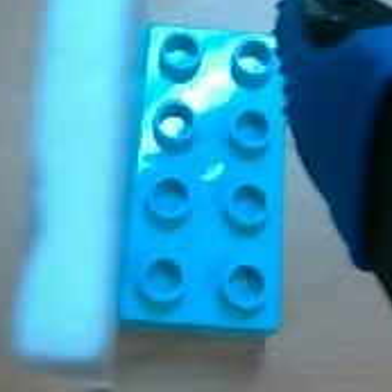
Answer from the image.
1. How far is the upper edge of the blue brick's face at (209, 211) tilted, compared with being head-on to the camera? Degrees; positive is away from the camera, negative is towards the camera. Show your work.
Normal (right, down, forward): (0.09, -0.20, -0.98)
Result: 10
